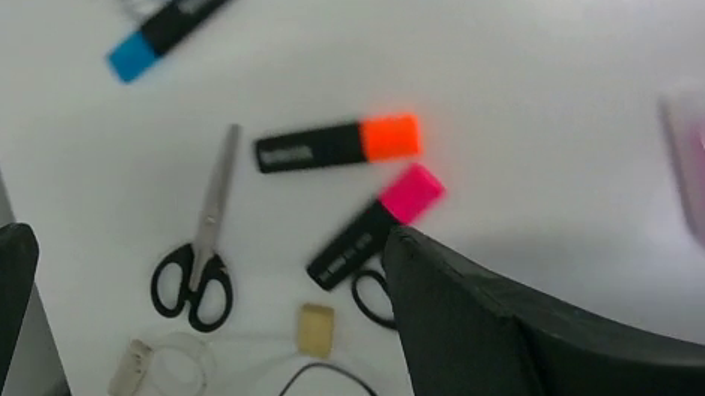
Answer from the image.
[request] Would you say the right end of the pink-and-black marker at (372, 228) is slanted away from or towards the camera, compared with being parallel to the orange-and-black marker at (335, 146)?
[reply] towards the camera
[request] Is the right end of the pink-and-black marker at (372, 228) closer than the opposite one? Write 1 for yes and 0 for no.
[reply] 1
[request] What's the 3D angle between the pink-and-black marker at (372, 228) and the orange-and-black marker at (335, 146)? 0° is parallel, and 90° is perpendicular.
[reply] 37°
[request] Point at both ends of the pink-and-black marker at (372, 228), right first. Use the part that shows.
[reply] (431, 174) and (314, 281)
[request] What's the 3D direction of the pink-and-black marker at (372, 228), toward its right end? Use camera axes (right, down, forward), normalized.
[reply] [0.67, -0.66, -0.33]
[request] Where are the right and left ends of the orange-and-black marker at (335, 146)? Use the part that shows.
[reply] (419, 134) and (256, 157)
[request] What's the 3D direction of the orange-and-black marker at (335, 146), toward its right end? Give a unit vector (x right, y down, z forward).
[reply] [0.97, -0.11, -0.23]
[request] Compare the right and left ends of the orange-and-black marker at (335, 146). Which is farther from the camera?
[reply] the left end
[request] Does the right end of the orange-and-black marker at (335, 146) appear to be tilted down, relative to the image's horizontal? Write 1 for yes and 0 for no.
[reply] 0
